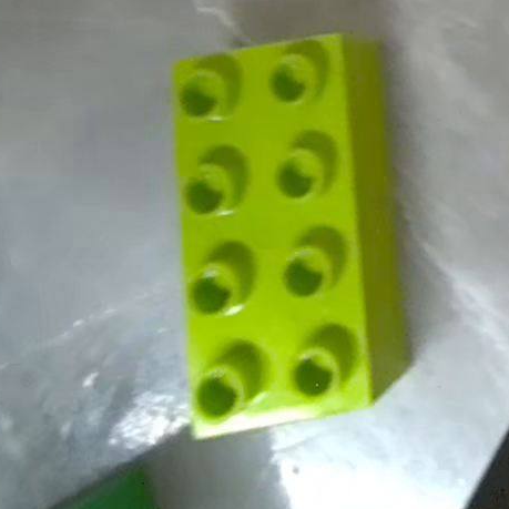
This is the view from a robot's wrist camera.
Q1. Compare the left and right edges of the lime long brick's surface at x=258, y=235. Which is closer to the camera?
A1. Right

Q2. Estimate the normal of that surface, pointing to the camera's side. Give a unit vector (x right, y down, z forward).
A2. x=-0.46, y=0.13, z=-0.88

